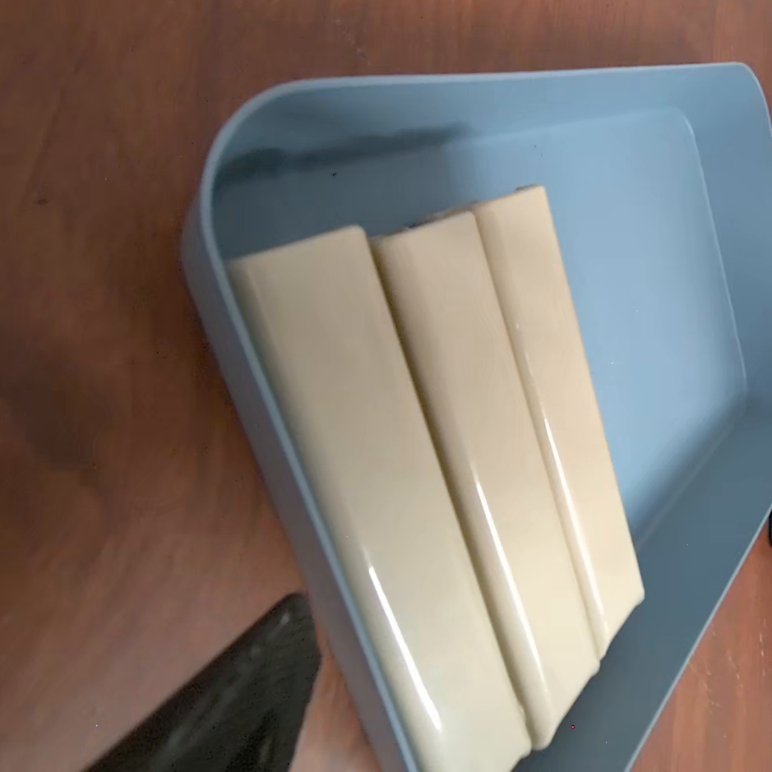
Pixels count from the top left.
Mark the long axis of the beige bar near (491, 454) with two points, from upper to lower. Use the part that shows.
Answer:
(419, 223) and (577, 726)
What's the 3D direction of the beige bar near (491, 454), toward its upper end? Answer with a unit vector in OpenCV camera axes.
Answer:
[-0.34, -0.90, -0.27]
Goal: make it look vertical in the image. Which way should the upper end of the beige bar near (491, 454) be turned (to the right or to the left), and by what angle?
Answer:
Turn it right by 18 degrees
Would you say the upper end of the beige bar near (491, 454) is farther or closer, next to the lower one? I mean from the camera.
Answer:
Closer
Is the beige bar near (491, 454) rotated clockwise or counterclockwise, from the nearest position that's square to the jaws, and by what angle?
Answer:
CCW by 15 degrees
